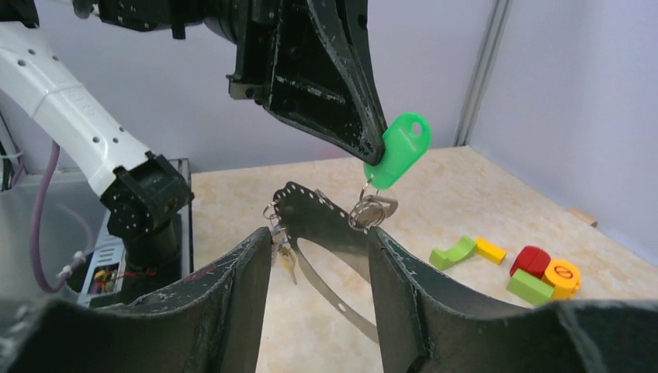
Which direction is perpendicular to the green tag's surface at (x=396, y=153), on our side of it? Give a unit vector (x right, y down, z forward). [-0.75, 0.19, -0.63]
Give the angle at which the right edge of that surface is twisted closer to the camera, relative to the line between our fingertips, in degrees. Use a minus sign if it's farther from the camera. 49
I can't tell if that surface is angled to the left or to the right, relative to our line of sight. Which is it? Left.
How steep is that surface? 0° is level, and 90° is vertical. 84°.
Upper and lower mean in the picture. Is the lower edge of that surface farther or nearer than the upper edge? Farther.
